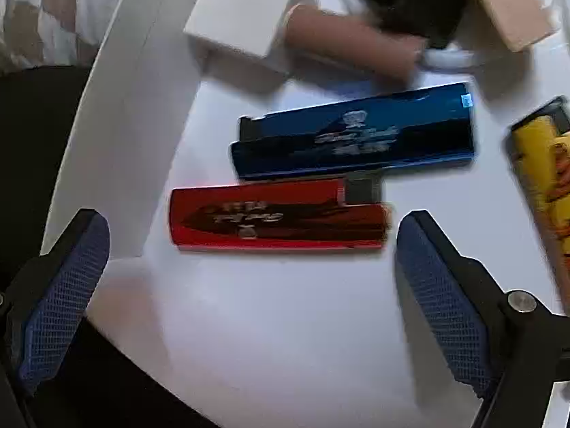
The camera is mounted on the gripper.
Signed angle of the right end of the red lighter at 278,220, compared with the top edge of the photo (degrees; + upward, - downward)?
-1
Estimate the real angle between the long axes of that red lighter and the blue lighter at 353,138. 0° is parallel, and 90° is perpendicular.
3 deg
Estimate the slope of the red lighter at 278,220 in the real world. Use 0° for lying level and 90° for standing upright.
2 deg
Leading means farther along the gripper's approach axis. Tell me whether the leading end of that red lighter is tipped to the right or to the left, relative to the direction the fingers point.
to the left
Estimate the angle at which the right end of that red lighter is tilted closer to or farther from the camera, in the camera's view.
closer to the camera by 26 deg
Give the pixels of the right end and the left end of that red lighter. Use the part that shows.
389,219 and 167,215
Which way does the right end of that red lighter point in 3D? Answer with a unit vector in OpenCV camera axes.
(0.92, 0.01, -0.40)
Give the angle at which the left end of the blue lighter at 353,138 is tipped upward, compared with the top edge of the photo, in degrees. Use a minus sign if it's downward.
-8
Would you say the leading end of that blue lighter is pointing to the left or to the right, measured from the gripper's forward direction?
to the left
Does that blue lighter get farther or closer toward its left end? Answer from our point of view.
farther
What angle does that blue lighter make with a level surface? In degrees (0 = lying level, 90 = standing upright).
3 deg
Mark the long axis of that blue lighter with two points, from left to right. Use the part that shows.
230,154 and 475,120
